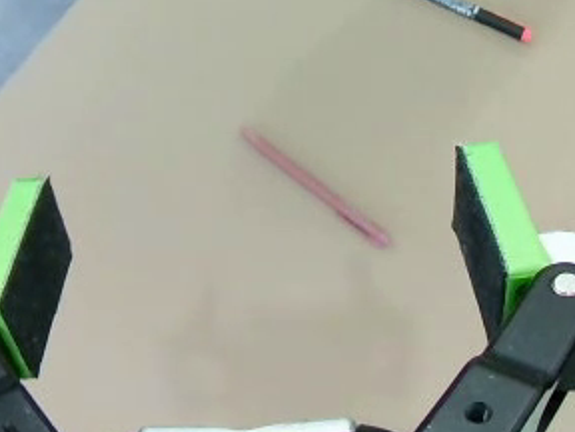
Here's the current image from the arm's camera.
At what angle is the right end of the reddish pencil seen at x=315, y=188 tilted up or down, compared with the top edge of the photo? 39 degrees down
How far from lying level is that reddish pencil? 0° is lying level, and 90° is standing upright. 1 degree
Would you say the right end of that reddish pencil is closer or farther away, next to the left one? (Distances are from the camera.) closer
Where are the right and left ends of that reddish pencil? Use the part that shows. x=388, y=245 and x=243, y=129
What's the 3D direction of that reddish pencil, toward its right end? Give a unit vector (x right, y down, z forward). [0.75, 0.63, -0.19]
